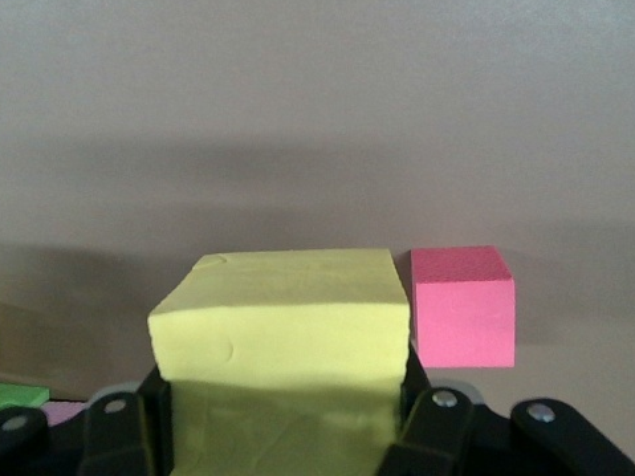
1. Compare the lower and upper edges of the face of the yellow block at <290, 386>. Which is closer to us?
upper
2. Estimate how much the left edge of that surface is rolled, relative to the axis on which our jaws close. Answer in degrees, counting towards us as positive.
-3
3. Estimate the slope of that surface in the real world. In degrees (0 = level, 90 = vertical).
10°
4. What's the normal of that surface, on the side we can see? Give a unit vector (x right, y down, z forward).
x=-0.06, y=0.18, z=-0.98
